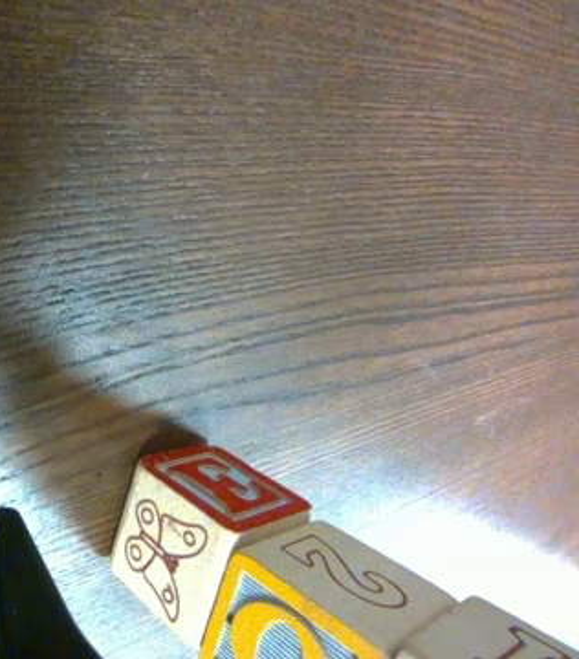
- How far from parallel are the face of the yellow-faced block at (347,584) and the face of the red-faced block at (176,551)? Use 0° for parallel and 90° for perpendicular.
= 86°.
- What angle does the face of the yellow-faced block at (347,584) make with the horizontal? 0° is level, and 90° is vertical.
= 88°.
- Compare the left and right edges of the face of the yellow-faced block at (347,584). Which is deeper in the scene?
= The right edge.
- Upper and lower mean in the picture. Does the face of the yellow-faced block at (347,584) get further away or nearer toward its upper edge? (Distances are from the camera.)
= Further away.
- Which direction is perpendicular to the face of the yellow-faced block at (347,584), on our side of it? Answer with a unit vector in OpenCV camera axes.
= x=0.21, y=-0.95, z=-0.24
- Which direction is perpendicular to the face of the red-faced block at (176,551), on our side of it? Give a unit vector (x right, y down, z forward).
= x=-0.53, y=0.03, z=-0.85
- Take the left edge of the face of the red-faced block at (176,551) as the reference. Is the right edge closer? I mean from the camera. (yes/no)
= Yes.
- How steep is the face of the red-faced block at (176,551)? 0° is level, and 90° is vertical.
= 90°.
